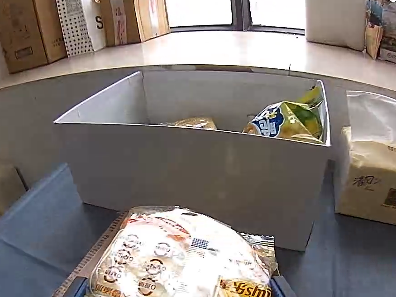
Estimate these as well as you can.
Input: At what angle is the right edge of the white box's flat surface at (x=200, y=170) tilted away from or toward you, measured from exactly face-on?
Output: 24 degrees toward me
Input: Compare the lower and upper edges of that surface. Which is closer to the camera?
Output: the upper edge
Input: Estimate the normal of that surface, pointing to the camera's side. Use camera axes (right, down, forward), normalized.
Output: (-0.34, 0.48, -0.81)
